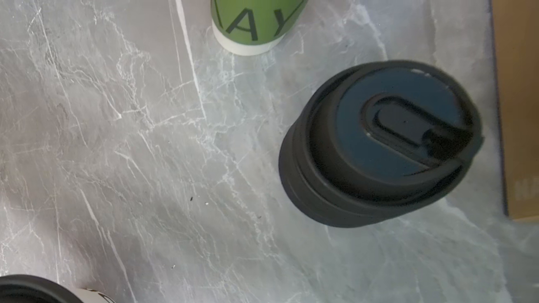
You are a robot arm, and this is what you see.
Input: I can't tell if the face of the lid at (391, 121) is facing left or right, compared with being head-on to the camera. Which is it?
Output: right
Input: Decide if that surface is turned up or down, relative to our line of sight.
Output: up
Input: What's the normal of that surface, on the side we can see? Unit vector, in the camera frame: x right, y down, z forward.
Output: x=0.21, y=-0.44, z=-0.87
